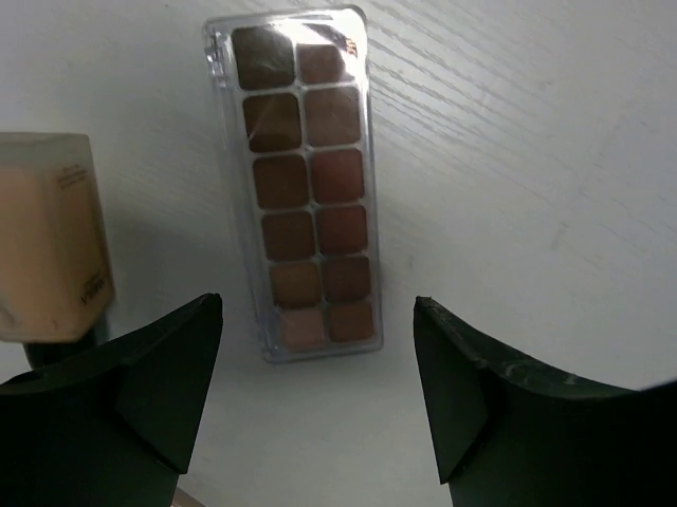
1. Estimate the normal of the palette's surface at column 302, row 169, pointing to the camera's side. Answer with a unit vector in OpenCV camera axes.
[0.07, 0.34, -0.94]
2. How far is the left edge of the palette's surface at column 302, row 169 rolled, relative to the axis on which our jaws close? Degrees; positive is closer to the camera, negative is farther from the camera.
3
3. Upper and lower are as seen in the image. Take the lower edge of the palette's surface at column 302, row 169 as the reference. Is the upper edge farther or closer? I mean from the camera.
closer
